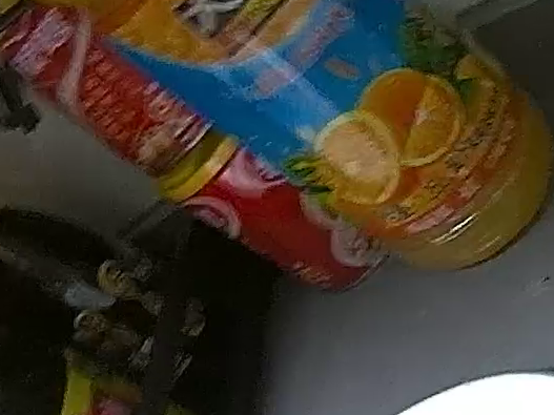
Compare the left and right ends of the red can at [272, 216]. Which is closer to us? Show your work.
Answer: Ends: right [366, 282]; left [179, 149]
Axis, left to right (right, down, forward): [0.73, 0.52, 0.45]
Result: Left
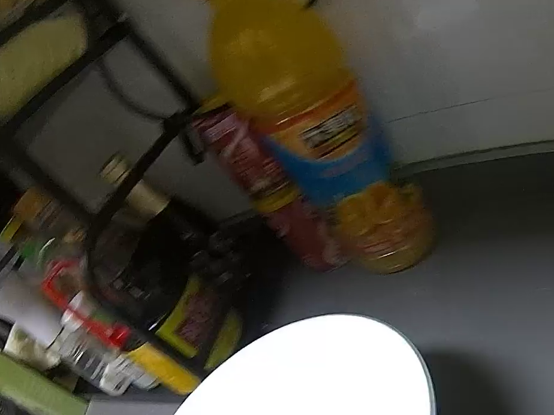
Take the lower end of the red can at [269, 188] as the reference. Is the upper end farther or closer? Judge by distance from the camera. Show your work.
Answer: Ends: upper [204, 107]; lower [334, 271]
Axis, lower to upper (right, down, forward): [-0.59, -0.75, -0.29]
Result: Closer
